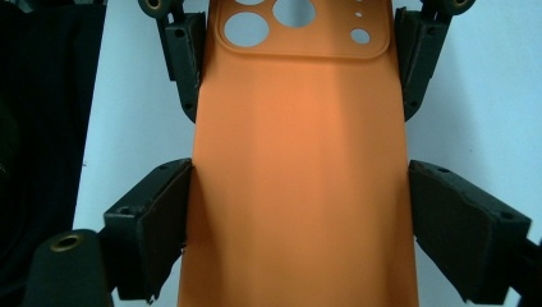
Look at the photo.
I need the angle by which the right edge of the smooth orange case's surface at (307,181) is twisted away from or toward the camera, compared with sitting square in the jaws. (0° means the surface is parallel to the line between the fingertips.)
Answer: 0 degrees
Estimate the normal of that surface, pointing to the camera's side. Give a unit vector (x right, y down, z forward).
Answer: (0.01, -0.21, -0.98)
